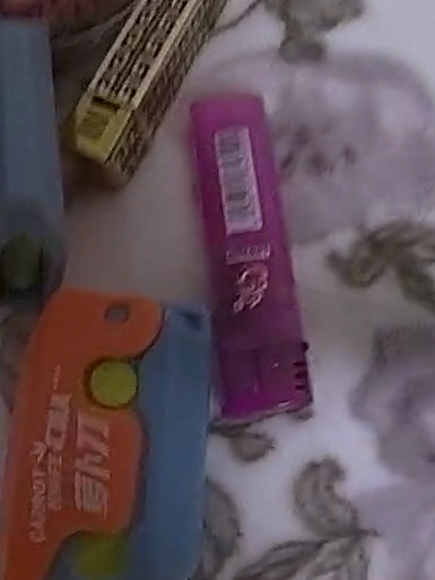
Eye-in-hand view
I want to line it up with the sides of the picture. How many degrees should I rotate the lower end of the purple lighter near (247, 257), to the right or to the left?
turn it 7 deg to the left
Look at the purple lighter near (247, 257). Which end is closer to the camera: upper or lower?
the lower end
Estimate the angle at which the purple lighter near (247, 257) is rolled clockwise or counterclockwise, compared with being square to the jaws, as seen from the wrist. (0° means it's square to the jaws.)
6 deg counterclockwise
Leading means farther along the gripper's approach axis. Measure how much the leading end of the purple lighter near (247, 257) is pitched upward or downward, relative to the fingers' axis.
53 deg upward
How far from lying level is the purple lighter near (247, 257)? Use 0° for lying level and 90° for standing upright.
1 deg
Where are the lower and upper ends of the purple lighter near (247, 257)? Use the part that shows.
(266, 421) and (226, 93)
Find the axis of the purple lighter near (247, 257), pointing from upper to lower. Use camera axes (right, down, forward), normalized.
(0.10, 0.96, -0.26)
